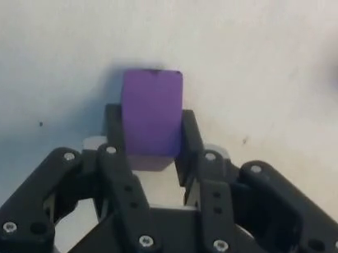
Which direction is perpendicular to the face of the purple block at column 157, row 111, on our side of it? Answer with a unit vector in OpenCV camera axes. [0.14, -0.33, -0.93]
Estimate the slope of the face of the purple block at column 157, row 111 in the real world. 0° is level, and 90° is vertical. 49°
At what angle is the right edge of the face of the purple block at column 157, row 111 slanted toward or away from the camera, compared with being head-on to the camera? 7° away
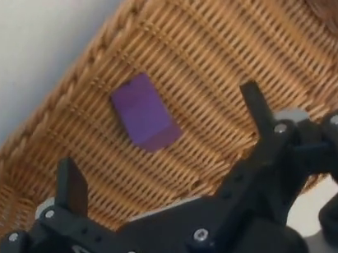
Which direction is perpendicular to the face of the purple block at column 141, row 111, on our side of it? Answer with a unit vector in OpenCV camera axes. [-0.16, -0.13, -0.98]
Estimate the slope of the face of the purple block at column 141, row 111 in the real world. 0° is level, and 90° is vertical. 40°
